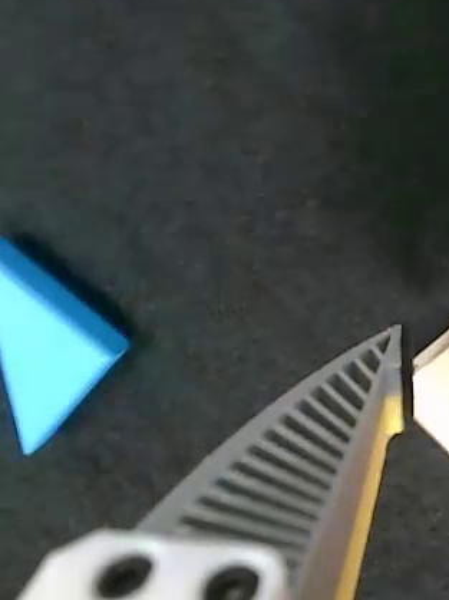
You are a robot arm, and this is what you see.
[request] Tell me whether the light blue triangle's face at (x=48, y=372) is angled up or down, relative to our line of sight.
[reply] Down
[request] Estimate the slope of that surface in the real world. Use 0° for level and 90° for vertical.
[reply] 2°
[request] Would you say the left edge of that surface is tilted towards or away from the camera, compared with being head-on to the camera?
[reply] Away from the camera
